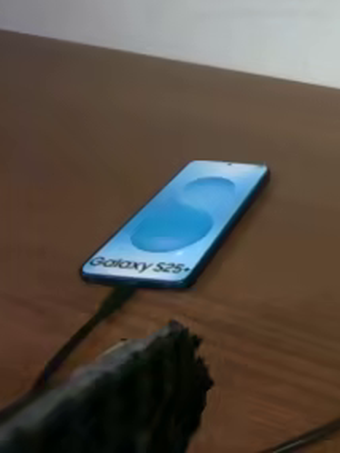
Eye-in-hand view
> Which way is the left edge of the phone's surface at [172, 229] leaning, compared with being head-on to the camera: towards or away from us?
away
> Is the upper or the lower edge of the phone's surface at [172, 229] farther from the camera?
upper
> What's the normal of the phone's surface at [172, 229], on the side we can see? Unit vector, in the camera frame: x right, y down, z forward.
(-0.20, -0.81, -0.56)
